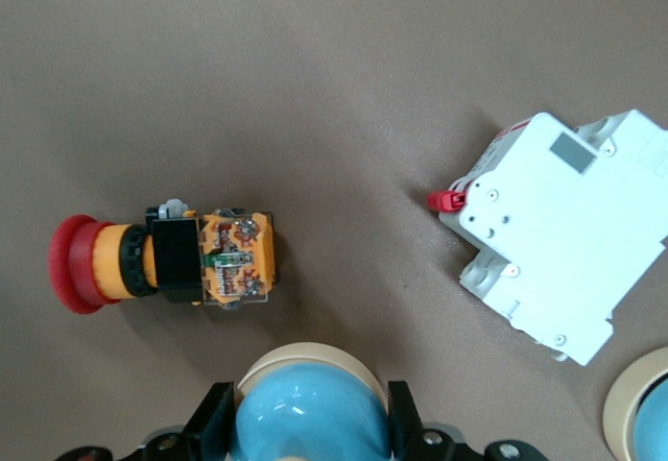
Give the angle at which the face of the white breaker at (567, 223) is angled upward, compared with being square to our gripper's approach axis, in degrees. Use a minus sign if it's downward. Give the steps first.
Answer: Normal (right, down, forward): x=-0.06, y=0.07, z=-1.00
Fingers: x=0.00, y=-0.06, z=1.00
Result: 0
